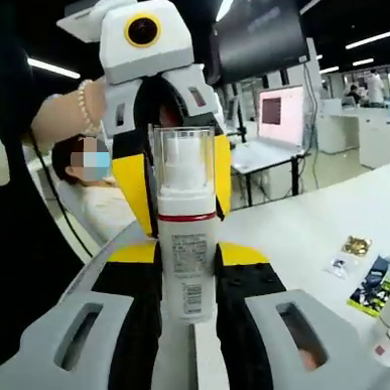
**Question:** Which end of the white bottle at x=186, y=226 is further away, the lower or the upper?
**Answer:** lower

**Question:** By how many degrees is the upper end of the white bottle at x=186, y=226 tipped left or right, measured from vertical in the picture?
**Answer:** left by 3 degrees

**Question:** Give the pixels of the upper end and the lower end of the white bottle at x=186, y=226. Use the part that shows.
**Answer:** x=182, y=127 and x=192, y=322

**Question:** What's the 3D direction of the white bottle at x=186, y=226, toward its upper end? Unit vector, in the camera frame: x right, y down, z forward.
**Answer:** [-0.05, -0.99, -0.13]

